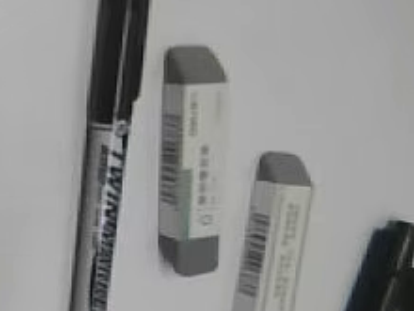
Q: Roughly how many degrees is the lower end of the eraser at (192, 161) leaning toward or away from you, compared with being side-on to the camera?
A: 9 degrees away
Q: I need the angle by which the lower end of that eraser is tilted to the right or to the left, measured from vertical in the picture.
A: 3 degrees left
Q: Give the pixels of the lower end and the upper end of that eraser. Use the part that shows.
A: (187, 274) and (198, 45)
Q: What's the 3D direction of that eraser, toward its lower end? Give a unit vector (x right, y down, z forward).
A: (-0.03, 0.99, 0.15)
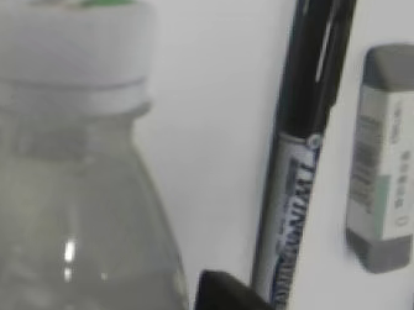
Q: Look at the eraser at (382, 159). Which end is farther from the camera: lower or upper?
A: lower
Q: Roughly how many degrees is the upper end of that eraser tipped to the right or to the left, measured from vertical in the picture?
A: 4 degrees right
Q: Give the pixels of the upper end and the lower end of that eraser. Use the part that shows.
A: (390, 44) and (375, 272)
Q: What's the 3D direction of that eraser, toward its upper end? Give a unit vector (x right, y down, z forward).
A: (-0.03, -0.93, -0.37)
